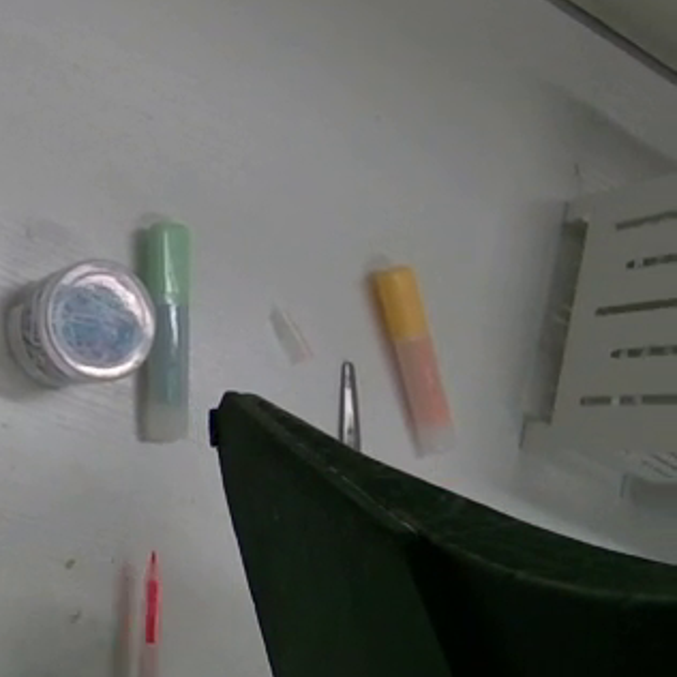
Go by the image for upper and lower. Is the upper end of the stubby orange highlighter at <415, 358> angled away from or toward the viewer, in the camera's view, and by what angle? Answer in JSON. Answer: {"direction": "toward", "degrees": 11}
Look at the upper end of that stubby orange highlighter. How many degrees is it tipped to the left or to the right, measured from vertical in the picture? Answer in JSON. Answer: {"direction": "left", "degrees": 16}
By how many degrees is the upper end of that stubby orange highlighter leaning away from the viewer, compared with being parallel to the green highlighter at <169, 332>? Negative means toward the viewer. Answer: -13
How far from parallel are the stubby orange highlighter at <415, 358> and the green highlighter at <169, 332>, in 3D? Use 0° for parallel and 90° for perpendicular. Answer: 19°
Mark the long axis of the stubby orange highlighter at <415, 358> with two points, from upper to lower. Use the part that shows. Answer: <389, 267> and <441, 452>
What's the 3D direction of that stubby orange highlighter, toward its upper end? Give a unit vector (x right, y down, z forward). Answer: (-0.25, -0.96, -0.15)
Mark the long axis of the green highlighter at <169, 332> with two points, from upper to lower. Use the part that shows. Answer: <170, 221> and <168, 442>
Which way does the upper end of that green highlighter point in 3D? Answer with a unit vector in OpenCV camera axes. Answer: (0.00, -1.00, 0.05)
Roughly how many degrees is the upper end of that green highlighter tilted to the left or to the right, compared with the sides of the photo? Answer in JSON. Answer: {"direction": "none", "degrees": 0}
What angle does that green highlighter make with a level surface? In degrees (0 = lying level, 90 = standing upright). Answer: 4°
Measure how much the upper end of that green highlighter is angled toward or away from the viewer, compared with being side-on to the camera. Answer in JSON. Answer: {"direction": "away", "degrees": 3}
